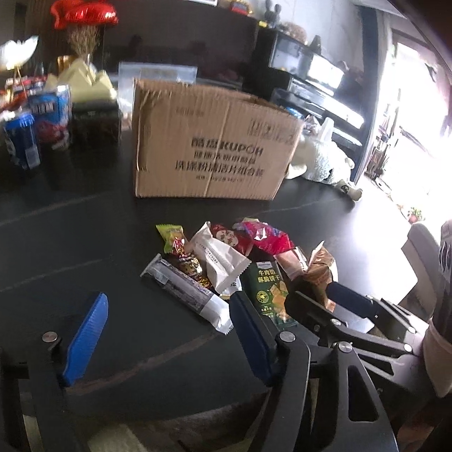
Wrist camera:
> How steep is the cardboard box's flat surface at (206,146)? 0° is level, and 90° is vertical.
88 degrees
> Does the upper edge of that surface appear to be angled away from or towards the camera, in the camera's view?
towards the camera
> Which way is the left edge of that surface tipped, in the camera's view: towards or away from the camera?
towards the camera
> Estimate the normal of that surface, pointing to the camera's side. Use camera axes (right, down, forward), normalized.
[0.29, 0.74, -0.61]
